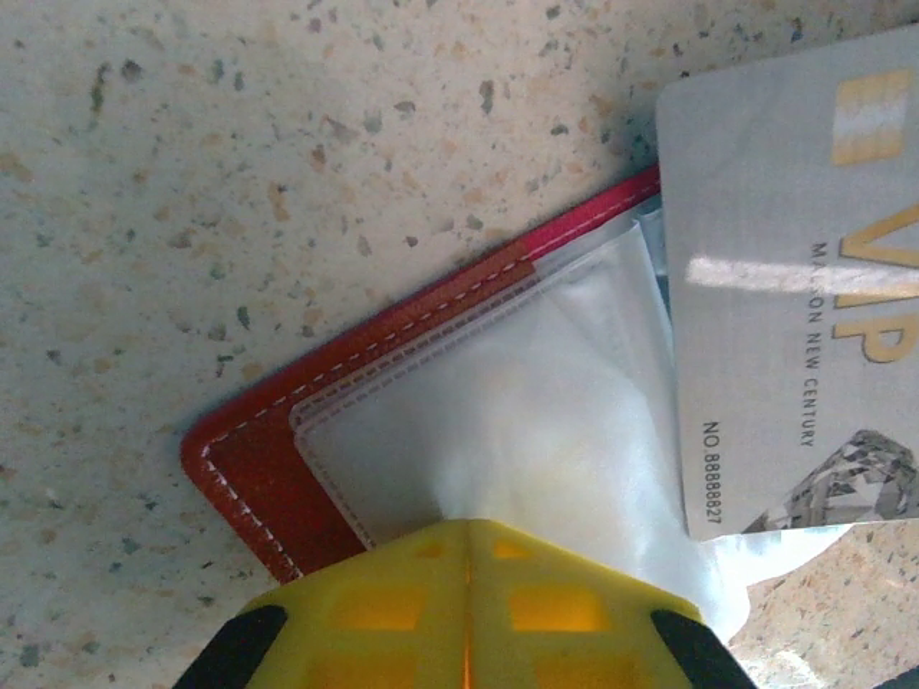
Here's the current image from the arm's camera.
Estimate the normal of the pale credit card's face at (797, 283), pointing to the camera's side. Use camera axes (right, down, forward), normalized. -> x=-0.09, y=0.45, z=-0.89
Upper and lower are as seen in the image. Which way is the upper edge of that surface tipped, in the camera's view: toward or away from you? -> toward me
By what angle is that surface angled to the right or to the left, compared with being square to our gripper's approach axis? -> to the left by 4°
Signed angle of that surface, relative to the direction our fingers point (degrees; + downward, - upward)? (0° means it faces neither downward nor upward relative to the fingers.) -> 0
